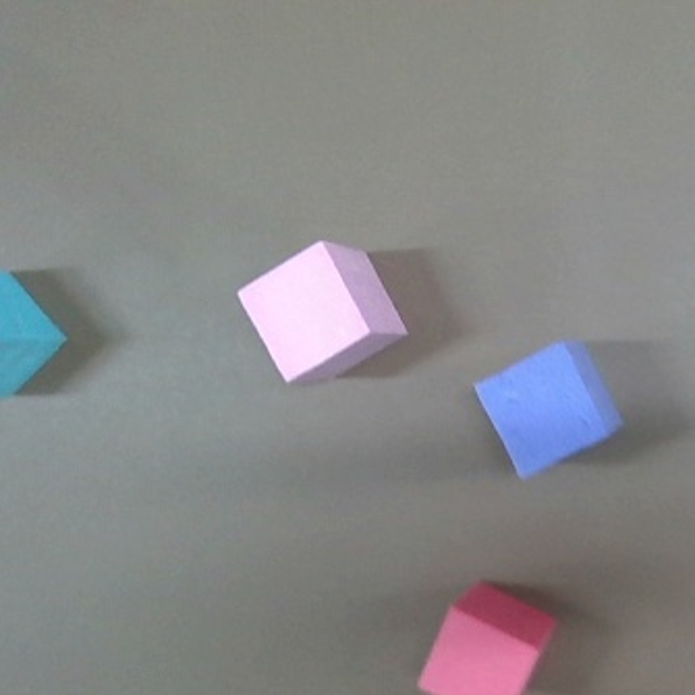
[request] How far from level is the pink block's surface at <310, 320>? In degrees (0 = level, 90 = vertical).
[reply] 0°
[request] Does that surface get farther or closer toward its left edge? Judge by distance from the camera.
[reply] farther
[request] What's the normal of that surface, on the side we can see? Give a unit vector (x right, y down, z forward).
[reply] x=-0.44, y=0.00, z=-0.90
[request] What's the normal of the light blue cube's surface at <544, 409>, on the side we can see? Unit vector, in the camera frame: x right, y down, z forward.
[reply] x=-0.47, y=0.02, z=-0.88
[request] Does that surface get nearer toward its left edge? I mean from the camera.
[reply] no
